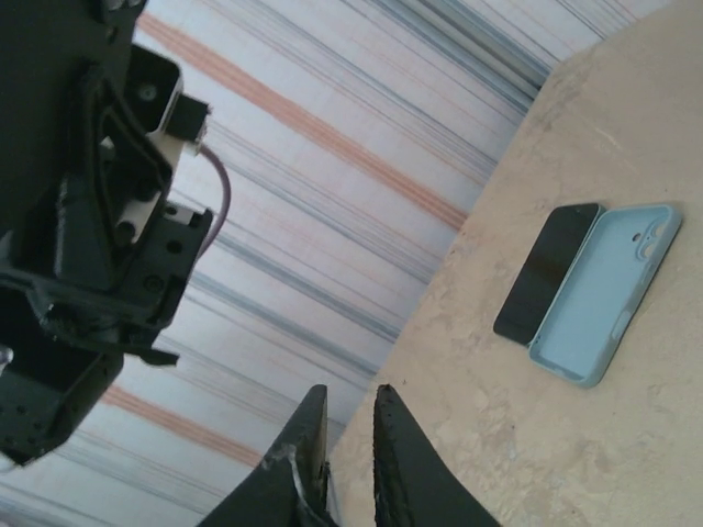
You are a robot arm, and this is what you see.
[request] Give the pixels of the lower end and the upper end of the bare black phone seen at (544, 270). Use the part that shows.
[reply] (507, 339) and (583, 198)
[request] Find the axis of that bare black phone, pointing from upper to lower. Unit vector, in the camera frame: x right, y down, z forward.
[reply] x=-0.48, y=0.88, z=-0.01
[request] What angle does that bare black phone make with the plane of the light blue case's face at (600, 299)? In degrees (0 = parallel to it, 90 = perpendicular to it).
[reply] 0°
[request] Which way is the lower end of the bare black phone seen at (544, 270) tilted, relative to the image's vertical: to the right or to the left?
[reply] to the left
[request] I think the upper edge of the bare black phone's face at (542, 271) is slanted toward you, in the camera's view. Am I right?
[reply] no
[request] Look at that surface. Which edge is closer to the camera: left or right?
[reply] the right edge
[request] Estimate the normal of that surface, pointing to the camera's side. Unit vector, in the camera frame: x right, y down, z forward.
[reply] x=-0.86, y=-0.48, z=-0.21
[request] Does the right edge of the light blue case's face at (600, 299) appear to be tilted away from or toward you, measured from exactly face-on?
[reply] toward me
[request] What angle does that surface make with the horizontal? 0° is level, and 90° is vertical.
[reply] 1°
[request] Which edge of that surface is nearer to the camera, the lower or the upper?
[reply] the lower edge
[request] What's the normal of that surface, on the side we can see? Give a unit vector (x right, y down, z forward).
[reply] x=-0.85, y=-0.48, z=-0.21
